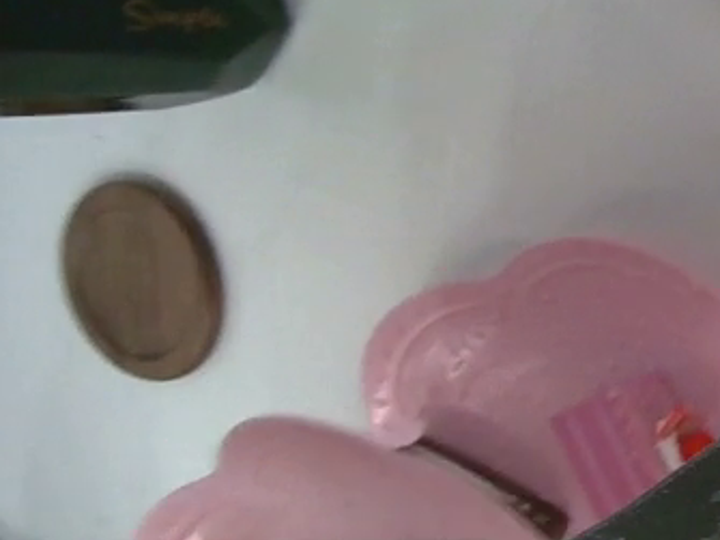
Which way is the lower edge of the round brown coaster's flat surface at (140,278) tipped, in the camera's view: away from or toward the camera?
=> Away
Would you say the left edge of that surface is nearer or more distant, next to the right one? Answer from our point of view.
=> More distant
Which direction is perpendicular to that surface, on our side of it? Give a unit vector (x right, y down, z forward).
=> (-0.73, 0.17, -0.66)
